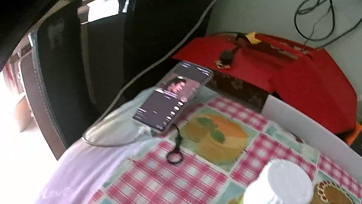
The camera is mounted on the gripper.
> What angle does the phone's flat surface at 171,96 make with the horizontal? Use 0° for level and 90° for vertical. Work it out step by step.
Normal (right, down, forward): (-0.09, -0.59, -0.80)
Up: (0.03, -0.84, -0.55)
Result: 22 degrees.
